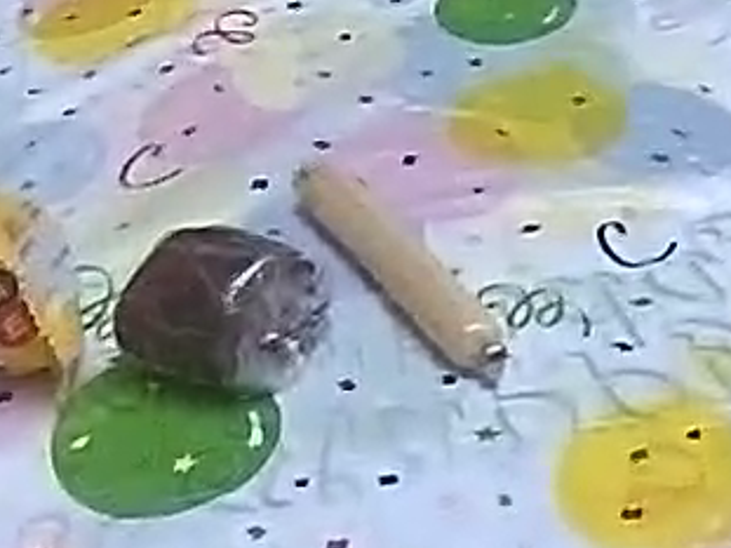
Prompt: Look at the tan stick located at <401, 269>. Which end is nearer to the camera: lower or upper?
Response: Lower.

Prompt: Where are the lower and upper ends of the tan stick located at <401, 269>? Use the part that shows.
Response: <498, 374> and <303, 166>

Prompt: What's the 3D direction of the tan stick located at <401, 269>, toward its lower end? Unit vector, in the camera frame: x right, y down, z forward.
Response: [0.45, 0.53, -0.72]

